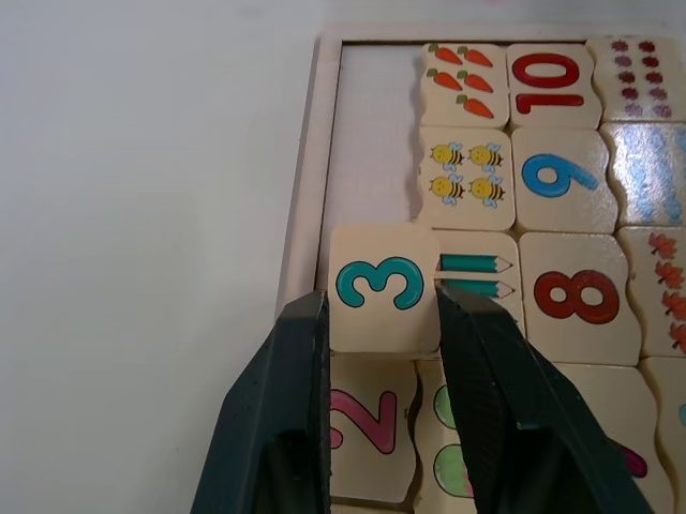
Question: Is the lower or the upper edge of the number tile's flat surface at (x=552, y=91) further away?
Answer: upper

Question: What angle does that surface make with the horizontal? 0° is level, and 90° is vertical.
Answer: 3 deg

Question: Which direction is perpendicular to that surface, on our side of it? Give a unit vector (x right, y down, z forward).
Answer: x=-0.06, y=-0.38, z=-0.92

